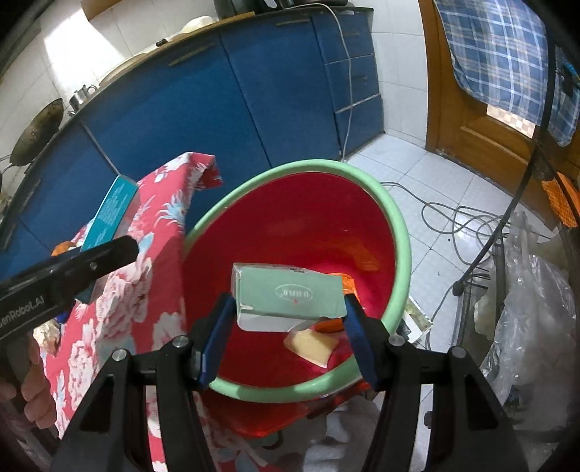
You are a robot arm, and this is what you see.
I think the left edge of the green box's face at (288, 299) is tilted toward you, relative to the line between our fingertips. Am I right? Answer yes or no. Yes
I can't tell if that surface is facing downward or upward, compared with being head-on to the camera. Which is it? Up
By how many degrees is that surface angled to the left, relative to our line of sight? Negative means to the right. -17
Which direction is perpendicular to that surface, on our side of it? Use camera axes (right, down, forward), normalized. [0.27, -0.59, -0.76]
